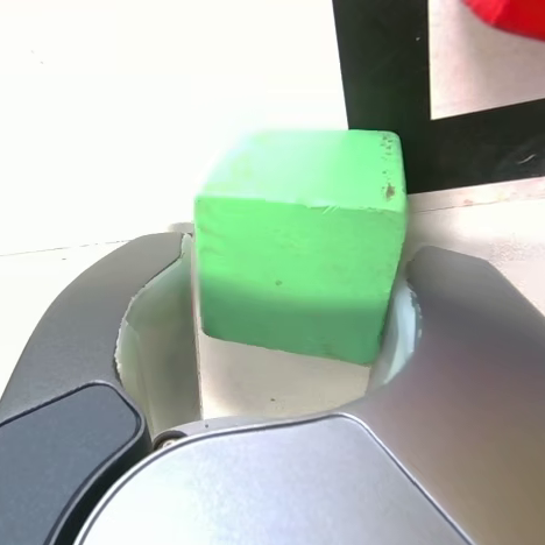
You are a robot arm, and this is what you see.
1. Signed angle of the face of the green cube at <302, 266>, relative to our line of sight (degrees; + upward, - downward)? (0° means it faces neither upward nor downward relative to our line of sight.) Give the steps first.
Normal (right, down, forward): (-0.16, 0.49, -0.85)
Result: -29
